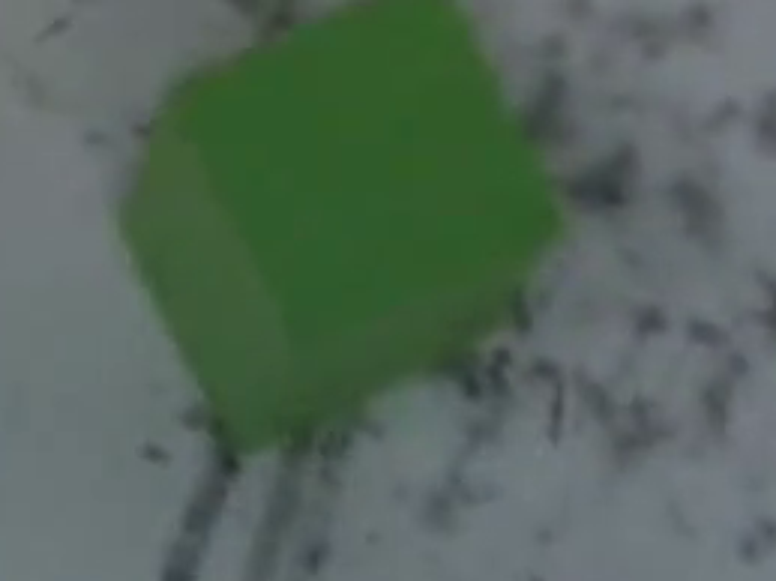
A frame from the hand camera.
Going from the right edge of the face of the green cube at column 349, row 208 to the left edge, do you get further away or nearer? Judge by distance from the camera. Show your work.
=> Normal (right, down, forward): (0.20, -0.36, -0.91)
Result: Nearer.
